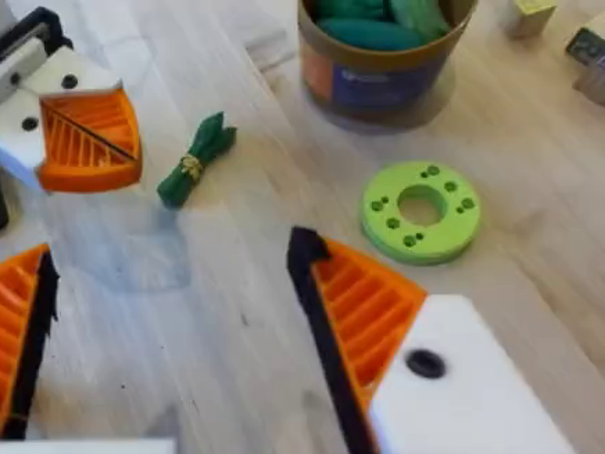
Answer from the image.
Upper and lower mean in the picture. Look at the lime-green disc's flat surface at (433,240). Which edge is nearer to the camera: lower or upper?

Lower

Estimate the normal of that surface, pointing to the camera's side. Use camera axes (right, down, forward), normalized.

x=0.06, y=-0.47, z=-0.88

